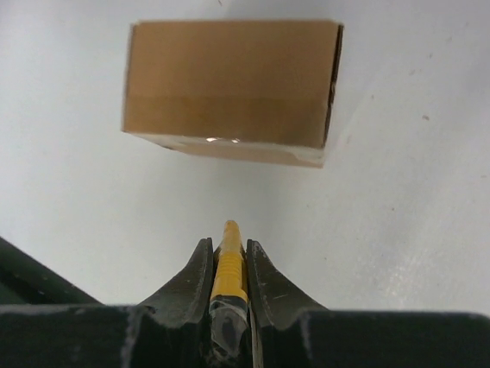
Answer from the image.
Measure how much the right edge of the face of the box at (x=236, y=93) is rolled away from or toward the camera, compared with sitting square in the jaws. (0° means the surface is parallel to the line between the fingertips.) 12 degrees toward
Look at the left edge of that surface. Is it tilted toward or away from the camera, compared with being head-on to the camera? away
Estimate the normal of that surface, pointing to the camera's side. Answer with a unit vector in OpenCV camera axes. [-0.19, -0.04, -0.98]
